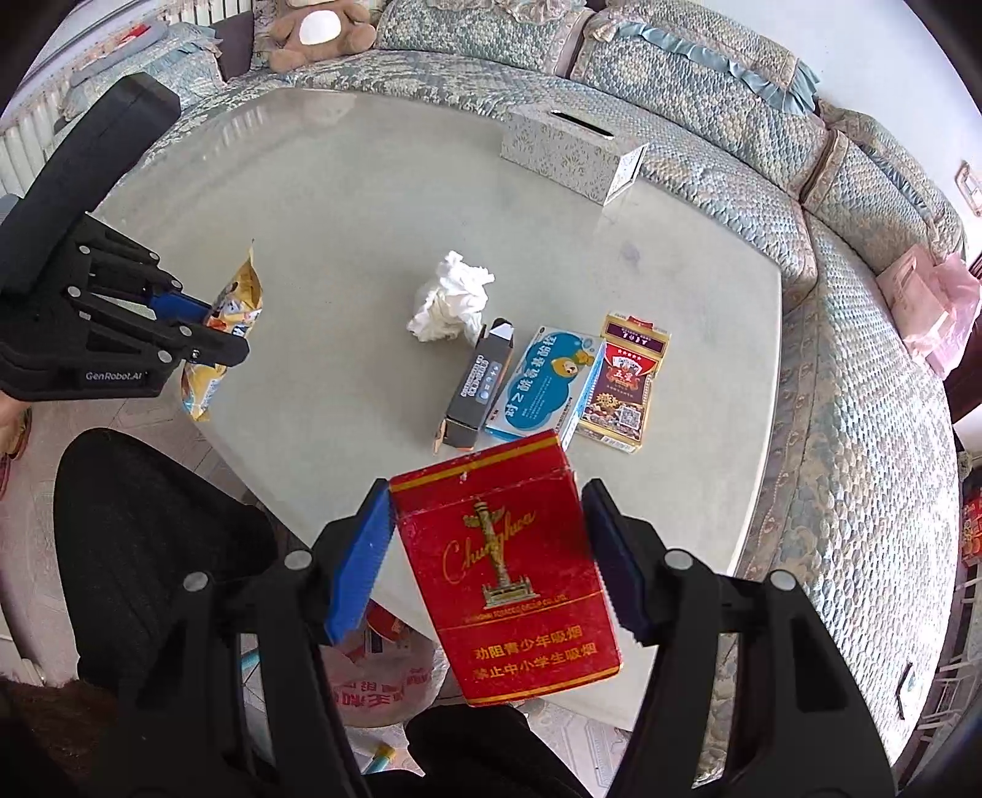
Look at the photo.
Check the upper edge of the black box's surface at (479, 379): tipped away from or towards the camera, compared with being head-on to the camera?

Away

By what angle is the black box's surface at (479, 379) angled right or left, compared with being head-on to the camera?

Right by 8 deg

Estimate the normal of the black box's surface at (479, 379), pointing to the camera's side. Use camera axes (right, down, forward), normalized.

x=0.14, y=-0.42, z=-0.90

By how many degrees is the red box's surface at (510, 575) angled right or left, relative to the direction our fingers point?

Left by 7 deg

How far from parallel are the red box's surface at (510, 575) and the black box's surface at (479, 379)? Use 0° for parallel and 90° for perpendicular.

21 deg

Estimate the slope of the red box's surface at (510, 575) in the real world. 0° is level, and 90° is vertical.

20 deg

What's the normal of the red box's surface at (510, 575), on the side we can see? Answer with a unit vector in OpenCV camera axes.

x=-0.11, y=-0.17, z=-0.98

